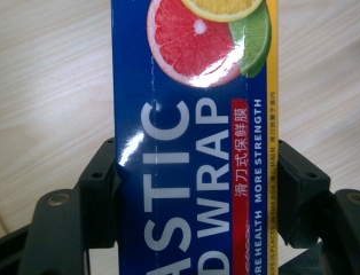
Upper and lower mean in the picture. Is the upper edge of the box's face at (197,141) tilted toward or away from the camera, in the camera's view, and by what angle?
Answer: toward the camera by 2 degrees
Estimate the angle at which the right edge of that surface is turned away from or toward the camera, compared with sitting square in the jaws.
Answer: away from the camera by 2 degrees
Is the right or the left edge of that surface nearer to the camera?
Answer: the left edge
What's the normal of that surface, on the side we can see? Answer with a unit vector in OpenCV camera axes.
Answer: (0.09, 0.02, -1.00)
